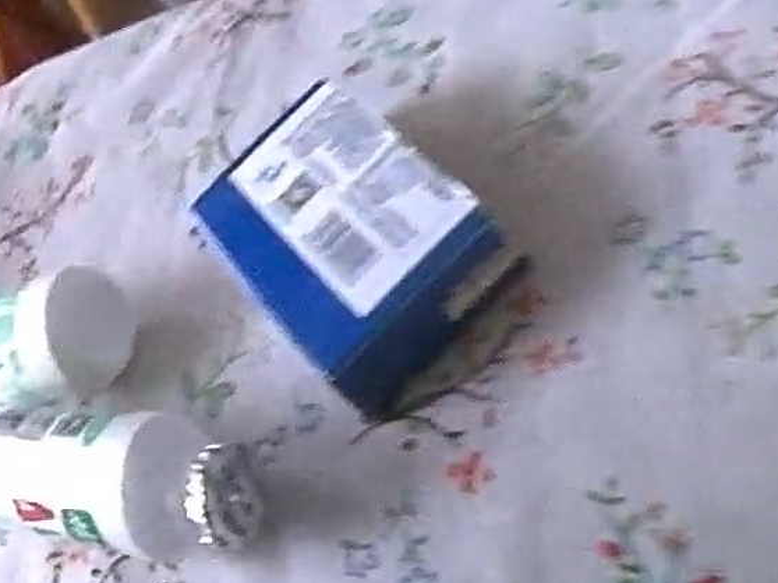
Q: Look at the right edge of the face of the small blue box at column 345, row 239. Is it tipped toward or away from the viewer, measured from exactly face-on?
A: toward
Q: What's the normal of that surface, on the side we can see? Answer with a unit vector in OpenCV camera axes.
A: (-0.49, -0.49, -0.73)
